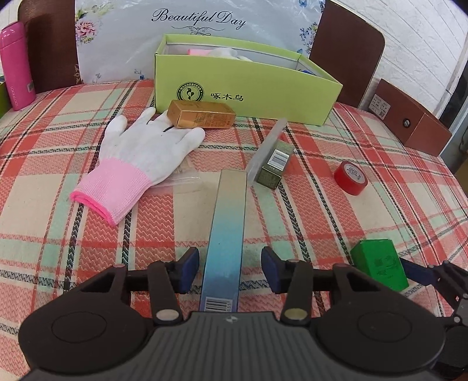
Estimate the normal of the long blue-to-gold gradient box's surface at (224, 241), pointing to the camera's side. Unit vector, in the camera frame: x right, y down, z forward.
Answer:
(0.09, -0.63, -0.77)
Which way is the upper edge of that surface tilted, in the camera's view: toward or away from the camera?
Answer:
Away.
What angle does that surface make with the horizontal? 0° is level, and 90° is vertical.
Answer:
7 degrees.
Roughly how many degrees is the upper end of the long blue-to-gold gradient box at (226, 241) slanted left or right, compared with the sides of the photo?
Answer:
4 degrees right.
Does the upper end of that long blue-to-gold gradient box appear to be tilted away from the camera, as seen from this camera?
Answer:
Yes.
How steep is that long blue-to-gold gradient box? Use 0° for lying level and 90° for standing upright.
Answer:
2 degrees.
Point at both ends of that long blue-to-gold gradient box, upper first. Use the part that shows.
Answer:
(231, 169) and (220, 312)
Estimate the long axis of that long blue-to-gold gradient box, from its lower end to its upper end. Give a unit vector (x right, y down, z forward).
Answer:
(0.05, -0.77, 0.63)
